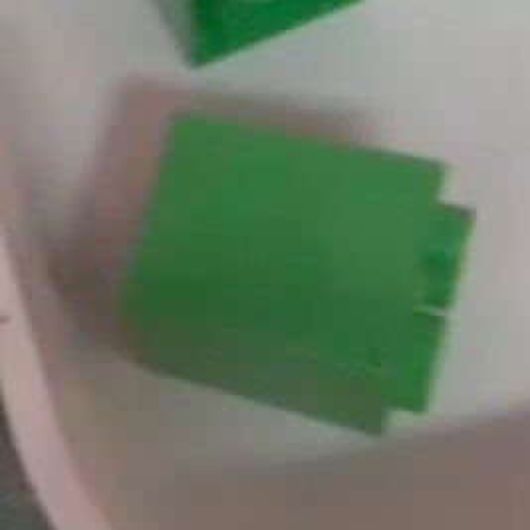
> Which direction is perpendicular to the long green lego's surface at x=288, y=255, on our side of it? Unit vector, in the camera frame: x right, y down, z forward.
x=-0.01, y=-0.34, z=-0.94
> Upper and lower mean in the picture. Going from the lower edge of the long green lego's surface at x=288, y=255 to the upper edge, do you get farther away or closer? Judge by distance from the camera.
farther away
